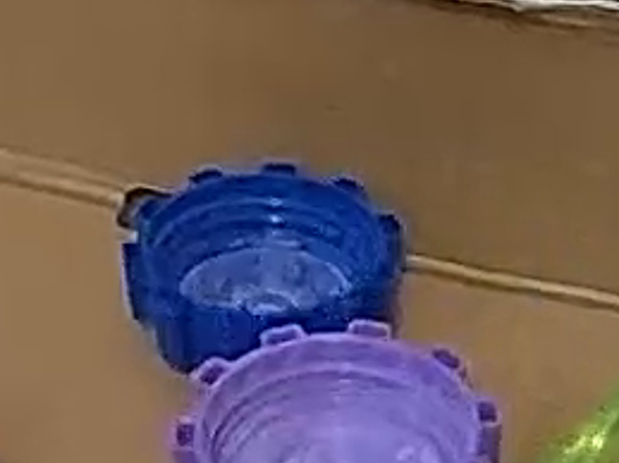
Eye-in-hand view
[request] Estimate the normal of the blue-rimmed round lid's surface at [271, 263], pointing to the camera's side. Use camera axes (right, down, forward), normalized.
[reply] (-0.05, -0.76, -0.65)
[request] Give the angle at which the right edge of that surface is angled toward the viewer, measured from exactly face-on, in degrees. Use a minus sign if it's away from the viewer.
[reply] 6
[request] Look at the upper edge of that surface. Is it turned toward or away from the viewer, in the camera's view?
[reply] away from the viewer
